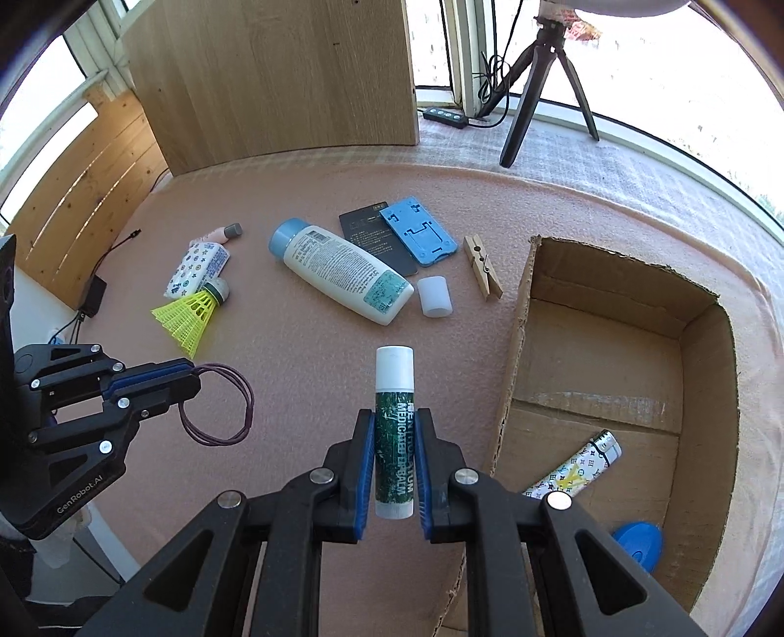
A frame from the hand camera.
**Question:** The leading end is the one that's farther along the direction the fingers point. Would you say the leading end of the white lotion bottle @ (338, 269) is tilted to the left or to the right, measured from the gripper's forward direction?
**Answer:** to the left

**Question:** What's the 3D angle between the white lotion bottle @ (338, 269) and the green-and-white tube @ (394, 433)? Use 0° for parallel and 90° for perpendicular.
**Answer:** 54 degrees

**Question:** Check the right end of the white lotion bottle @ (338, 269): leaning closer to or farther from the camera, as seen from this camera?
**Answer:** closer to the camera

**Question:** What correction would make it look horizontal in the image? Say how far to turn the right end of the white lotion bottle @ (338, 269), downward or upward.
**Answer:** turn it upward by 33 degrees

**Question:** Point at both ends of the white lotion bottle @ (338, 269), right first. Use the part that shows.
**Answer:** (401, 310) and (275, 230)

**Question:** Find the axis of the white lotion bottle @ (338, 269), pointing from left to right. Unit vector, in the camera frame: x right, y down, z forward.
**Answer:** [0.77, 0.53, -0.35]

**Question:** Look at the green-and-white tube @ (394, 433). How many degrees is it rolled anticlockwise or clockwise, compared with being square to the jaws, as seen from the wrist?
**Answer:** clockwise by 1 degree

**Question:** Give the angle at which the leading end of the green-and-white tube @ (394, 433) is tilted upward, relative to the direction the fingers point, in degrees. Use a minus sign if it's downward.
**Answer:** 62

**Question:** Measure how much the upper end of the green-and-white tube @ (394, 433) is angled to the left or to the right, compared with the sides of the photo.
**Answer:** to the right by 1 degree

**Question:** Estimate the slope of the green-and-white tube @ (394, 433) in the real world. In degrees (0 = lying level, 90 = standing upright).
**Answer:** 10 degrees

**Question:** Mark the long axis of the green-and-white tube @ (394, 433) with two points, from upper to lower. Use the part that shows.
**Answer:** (396, 346) and (393, 519)

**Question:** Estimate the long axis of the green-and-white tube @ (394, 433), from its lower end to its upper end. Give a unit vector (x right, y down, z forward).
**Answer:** [0.02, -0.95, 0.30]

